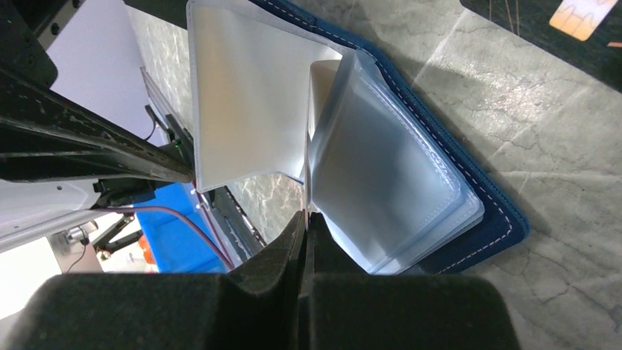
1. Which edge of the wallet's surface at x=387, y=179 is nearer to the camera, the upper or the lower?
the upper edge
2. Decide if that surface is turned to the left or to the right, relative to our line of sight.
to the left
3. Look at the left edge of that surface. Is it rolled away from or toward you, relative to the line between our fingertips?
away from me
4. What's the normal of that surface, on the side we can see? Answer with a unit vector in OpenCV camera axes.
x=-0.76, y=0.32, z=-0.57
